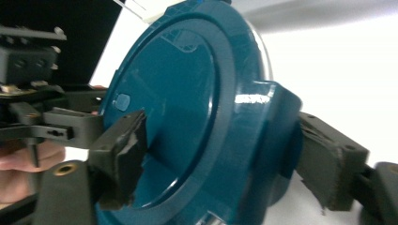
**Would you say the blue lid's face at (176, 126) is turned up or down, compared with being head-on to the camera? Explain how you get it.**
Normal (right, down, forward): x=-0.65, y=-0.30, z=-0.69
Result: up

